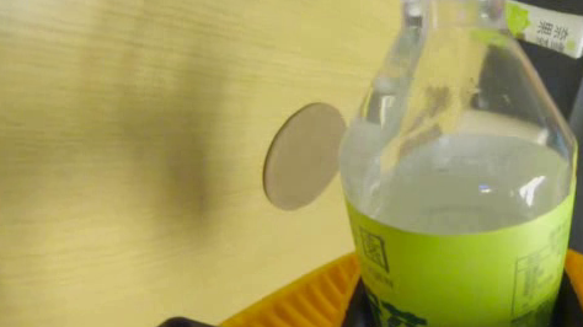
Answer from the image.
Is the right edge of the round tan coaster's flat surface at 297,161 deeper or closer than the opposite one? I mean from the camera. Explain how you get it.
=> Normal (right, down, forward): [0.75, 0.34, -0.57]
Result: Deeper
